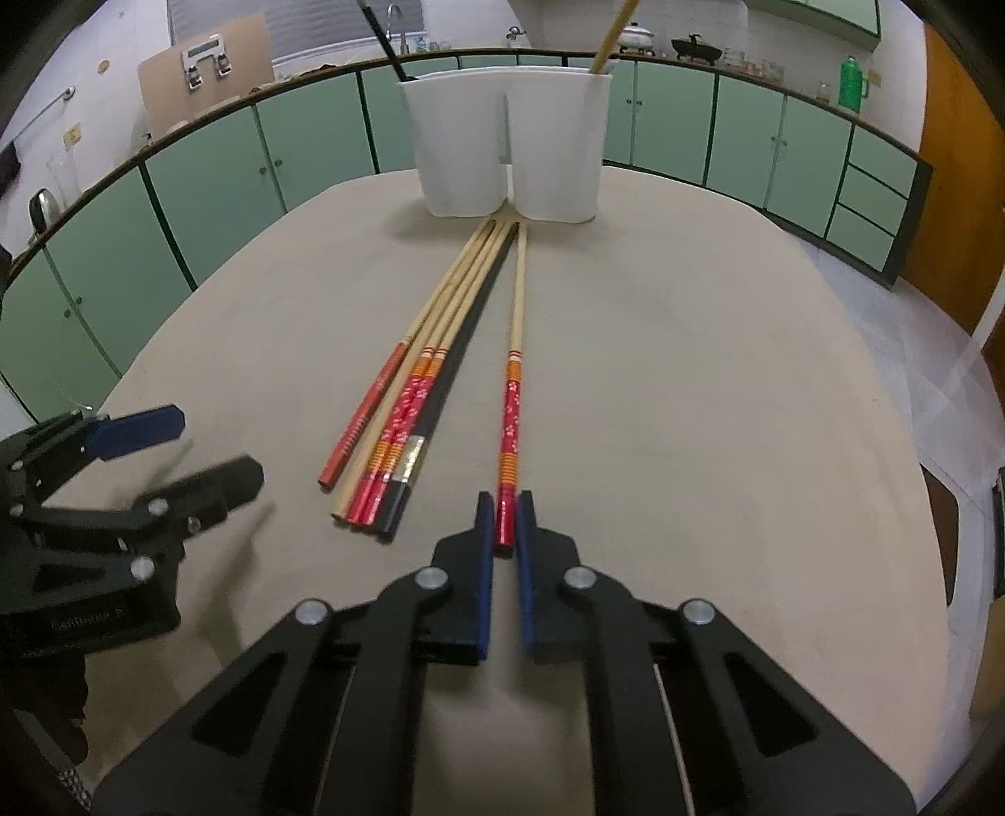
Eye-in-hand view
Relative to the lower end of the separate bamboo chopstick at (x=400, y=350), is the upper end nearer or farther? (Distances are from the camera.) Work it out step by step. Ends: upper (x=490, y=219); lower (x=323, y=489)
Axis, lower to upper (right, down, forward): x=0.26, y=-0.76, z=0.59
Result: farther
